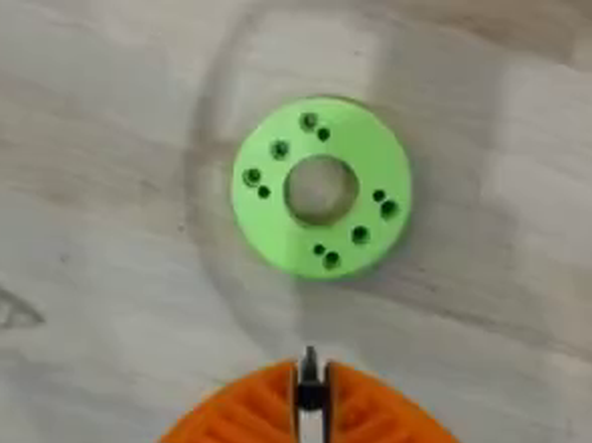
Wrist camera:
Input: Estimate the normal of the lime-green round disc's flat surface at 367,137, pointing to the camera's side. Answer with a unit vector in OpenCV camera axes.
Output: x=-0.03, y=0.20, z=-0.98
